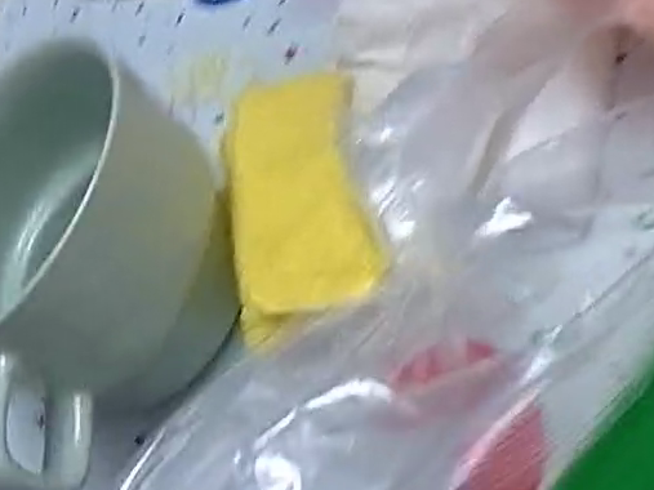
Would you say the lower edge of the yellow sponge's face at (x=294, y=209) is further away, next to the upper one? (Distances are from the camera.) No
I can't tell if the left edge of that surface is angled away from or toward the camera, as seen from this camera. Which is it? Away from the camera
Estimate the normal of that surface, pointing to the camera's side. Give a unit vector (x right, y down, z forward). x=-0.32, y=-0.52, z=-0.79
